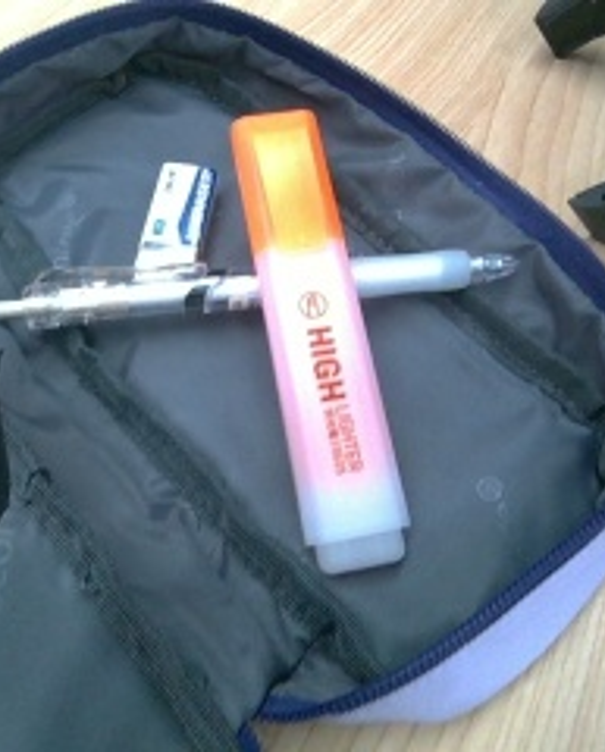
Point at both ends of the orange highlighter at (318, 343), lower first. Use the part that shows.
(362, 569) and (272, 111)
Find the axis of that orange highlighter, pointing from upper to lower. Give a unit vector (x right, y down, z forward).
x=0.18, y=0.96, z=-0.23
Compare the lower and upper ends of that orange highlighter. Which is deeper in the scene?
upper
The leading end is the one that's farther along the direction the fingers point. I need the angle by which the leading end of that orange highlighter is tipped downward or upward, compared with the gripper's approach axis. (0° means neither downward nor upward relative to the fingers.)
up by 58 deg
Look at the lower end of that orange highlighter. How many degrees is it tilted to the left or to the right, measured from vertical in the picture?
right by 11 deg
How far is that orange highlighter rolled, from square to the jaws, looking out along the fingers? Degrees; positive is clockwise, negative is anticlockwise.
-12
